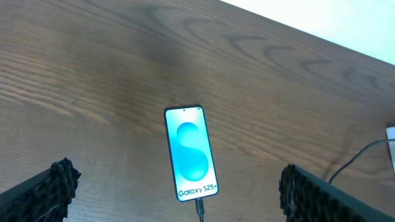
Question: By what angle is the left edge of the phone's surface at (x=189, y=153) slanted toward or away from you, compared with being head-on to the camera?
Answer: Toward me by 18 degrees.

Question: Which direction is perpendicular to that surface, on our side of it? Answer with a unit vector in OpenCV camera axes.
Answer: (0.34, -0.24, -0.91)

